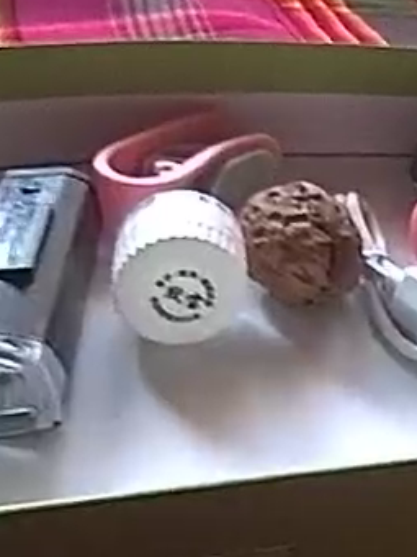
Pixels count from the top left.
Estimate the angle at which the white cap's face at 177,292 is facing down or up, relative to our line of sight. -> down by 33°
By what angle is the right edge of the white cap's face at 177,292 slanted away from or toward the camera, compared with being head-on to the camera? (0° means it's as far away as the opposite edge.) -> away by 3°
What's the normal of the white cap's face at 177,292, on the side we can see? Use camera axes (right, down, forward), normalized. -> (0.07, 0.53, -0.84)
